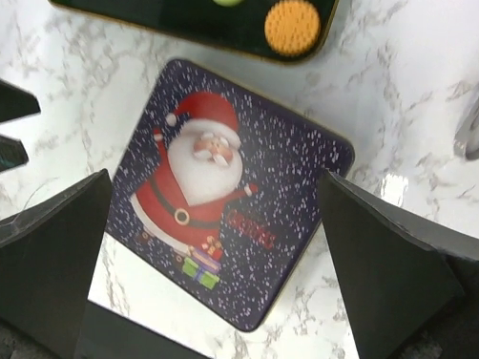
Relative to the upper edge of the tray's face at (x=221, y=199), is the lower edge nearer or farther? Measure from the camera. Farther
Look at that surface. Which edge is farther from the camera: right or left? Left
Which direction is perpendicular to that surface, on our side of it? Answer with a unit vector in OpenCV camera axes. [-0.29, 0.11, -0.95]
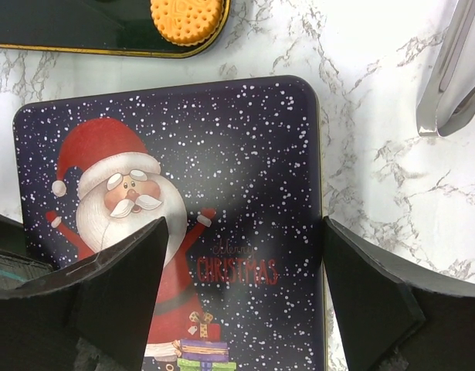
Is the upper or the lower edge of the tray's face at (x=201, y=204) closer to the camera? Upper
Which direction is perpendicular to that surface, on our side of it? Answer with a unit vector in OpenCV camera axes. [-0.24, 0.08, -0.97]
